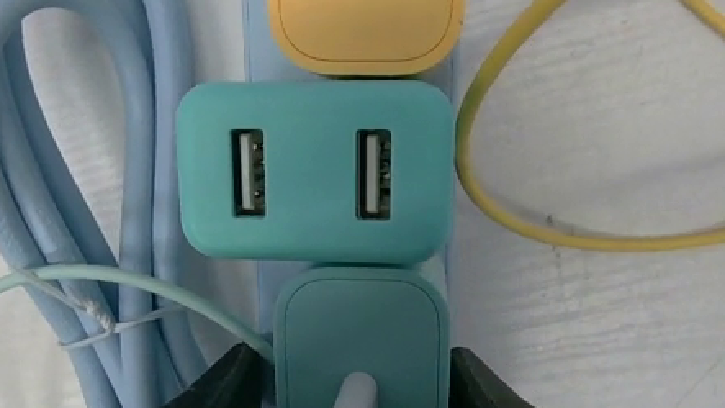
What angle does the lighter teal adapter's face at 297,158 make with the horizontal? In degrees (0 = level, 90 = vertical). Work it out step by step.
Normal (right, down, forward): x=0.03, y=0.17, z=-0.99
Up: x=-0.09, y=0.14, z=-0.99
Result: 7°
